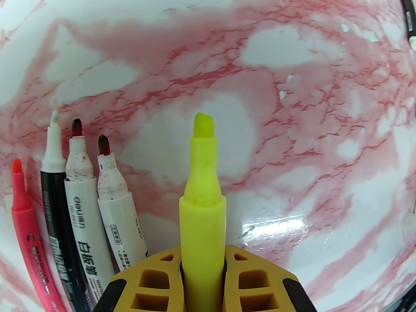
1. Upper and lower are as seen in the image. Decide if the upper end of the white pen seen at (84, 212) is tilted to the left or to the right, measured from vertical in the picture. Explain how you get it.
Ends: upper (76, 118); lower (109, 301)
Result: Left
